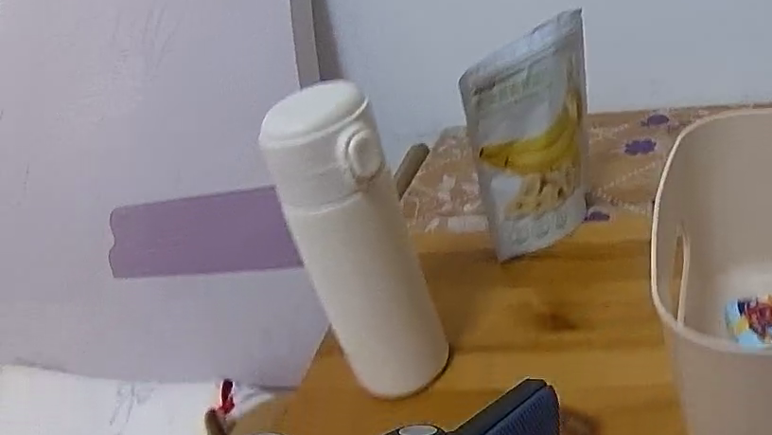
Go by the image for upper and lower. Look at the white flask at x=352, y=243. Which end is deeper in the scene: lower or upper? the lower end
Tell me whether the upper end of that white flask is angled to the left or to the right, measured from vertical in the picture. to the left
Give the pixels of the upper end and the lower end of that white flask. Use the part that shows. x=303, y=89 and x=414, y=392
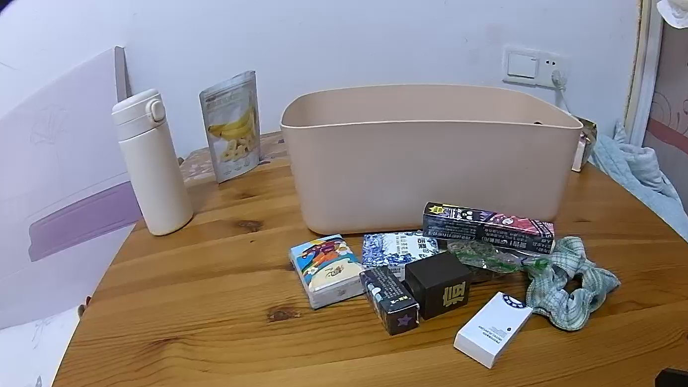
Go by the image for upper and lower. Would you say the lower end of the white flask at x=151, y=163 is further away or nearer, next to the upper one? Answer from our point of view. further away
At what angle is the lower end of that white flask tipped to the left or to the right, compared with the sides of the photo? to the right by 15°
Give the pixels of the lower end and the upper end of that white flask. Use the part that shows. x=172, y=232 and x=135, y=94
